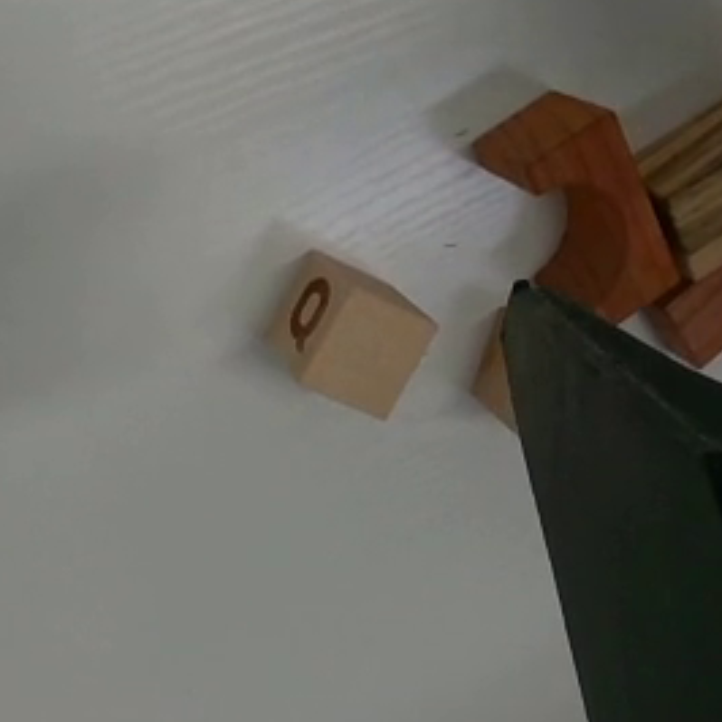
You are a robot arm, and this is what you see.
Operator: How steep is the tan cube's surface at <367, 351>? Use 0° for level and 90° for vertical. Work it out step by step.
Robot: Normal (right, down, forward): [0.36, 0.41, -0.84]
Up: [0.39, 0.41, -0.82]
Result: 2°
